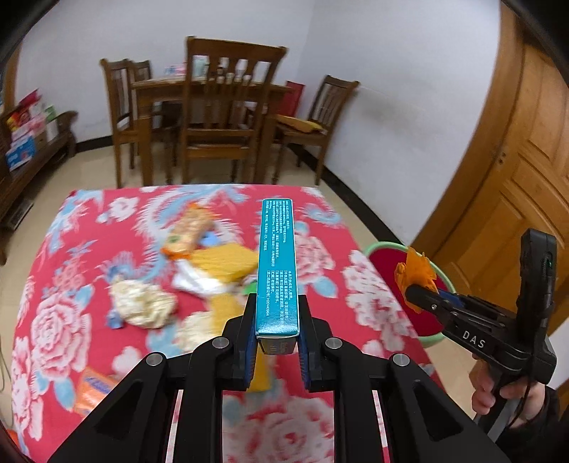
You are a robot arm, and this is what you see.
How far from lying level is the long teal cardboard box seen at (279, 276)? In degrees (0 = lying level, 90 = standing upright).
9 degrees

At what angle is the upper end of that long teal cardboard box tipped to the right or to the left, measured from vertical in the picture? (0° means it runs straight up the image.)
2 degrees left

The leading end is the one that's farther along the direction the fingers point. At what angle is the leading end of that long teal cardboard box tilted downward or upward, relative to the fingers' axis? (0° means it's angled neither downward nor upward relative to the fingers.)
36 degrees up

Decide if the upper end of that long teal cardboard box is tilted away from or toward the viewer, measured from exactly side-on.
away

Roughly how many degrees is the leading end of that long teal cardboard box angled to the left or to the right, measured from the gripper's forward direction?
2 degrees left

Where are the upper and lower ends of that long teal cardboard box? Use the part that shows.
(276, 198) and (281, 354)

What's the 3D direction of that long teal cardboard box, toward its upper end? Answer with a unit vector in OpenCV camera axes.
x=-0.04, y=-0.75, z=0.66

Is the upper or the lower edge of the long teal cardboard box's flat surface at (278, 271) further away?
upper

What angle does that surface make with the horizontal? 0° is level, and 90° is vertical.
18 degrees

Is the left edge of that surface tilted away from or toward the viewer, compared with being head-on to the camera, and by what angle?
3 degrees away

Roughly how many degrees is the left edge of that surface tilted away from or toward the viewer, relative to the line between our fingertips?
3 degrees away

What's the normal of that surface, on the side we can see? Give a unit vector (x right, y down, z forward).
x=-0.03, y=-0.66, z=-0.75

